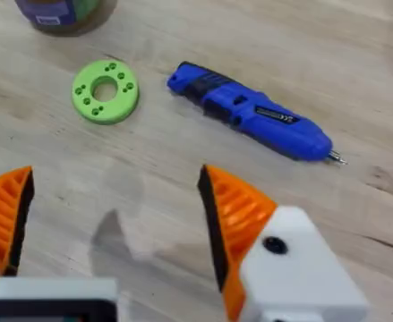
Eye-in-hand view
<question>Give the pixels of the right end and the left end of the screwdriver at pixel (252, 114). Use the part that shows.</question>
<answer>(344, 164) and (173, 71)</answer>
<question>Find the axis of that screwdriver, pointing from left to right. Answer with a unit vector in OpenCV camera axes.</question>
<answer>(0.84, 0.54, -0.06)</answer>
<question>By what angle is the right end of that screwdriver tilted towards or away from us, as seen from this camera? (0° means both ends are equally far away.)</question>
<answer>0°.</answer>
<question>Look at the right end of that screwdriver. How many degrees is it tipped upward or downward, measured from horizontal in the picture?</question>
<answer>Down by 28°.</answer>
